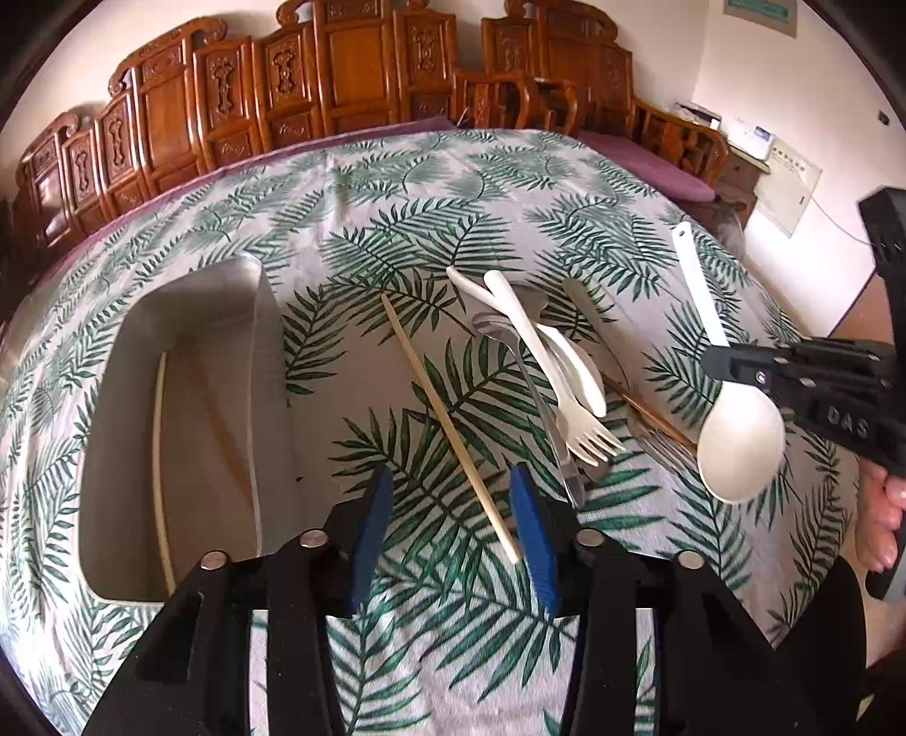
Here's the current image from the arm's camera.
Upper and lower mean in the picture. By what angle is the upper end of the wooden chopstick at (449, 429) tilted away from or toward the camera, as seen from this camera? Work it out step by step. Ends: upper (381, 294); lower (519, 562)
Axis, lower to upper (right, down, forward): x=-0.42, y=-0.72, z=0.55
Result: Away from the camera by 30°
